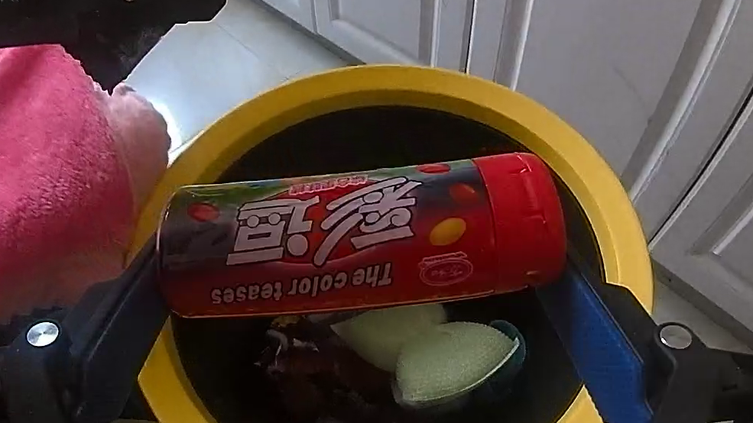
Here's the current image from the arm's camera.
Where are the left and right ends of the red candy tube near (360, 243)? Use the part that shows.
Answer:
(157, 257) and (562, 212)
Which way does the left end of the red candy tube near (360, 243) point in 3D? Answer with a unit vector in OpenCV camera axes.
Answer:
(-0.99, 0.12, -0.02)
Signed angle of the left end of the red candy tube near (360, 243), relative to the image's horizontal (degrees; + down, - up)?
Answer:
6
